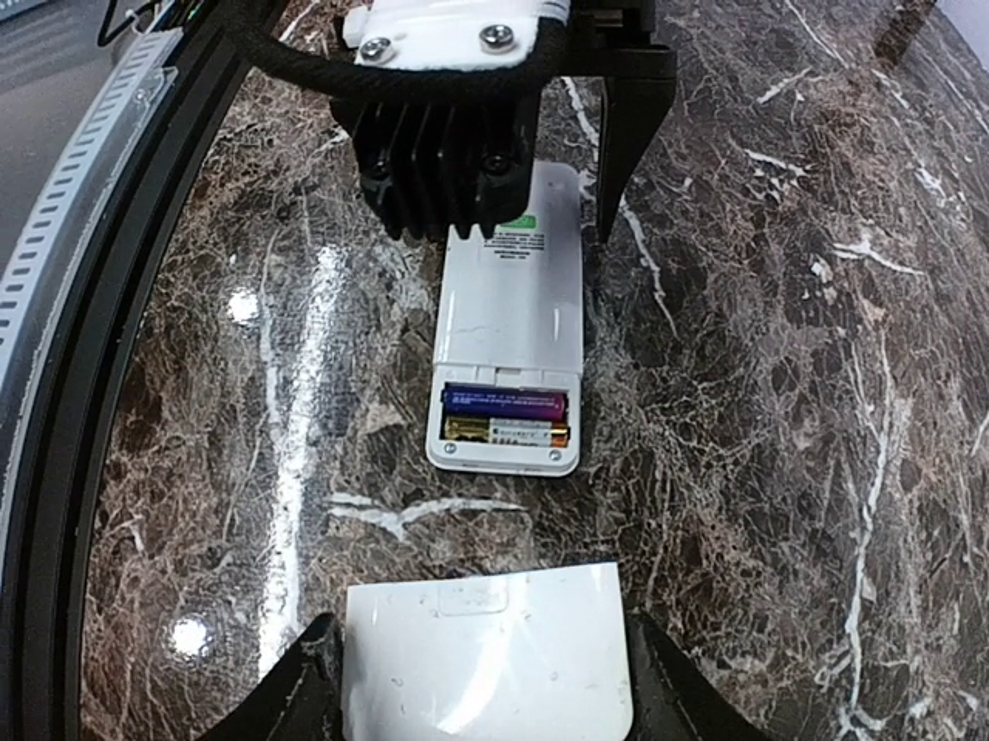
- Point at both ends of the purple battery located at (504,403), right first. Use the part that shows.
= (566,408) and (442,398)
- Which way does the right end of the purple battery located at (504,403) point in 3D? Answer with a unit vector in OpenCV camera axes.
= [1.00, 0.08, -0.06]
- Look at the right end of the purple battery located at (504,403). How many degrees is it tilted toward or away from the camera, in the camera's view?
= 2° toward
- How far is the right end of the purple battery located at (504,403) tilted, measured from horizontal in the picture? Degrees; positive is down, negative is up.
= 5
